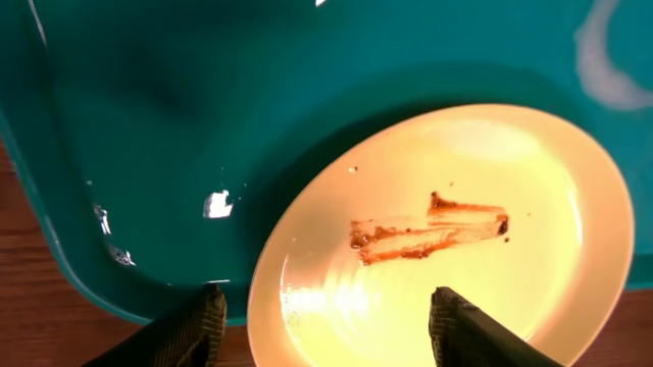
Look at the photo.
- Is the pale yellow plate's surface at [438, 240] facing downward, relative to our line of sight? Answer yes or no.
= yes
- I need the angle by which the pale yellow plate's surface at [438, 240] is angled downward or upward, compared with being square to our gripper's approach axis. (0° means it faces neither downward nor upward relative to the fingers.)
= up by 2°
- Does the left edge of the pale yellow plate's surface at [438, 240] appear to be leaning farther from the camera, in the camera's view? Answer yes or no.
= no
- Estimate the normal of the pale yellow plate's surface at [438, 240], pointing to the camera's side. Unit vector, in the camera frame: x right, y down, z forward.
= [0.13, 0.40, -0.91]
